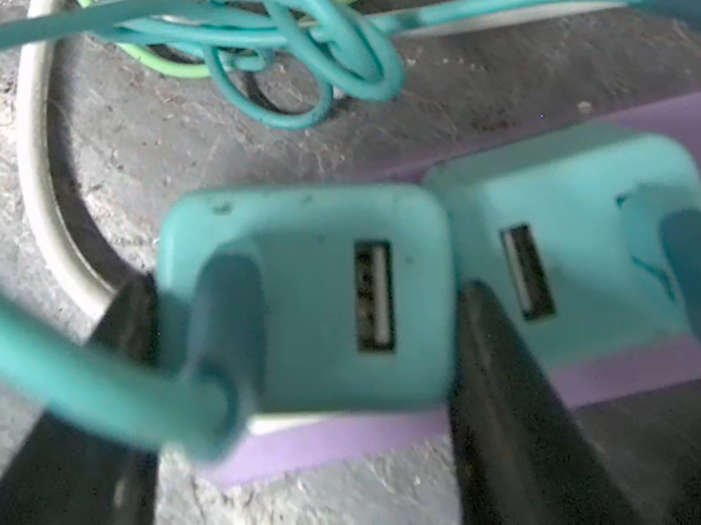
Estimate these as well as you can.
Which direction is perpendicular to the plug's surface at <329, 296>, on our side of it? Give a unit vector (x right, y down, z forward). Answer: [0.09, 0.16, -0.98]
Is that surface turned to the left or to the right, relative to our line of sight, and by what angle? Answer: 4 degrees right.
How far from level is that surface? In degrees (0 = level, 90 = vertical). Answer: 9 degrees.
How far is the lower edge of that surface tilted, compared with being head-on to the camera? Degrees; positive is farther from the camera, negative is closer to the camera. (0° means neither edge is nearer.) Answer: 11
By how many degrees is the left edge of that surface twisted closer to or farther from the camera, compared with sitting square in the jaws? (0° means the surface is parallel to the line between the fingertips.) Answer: 2 degrees closer.
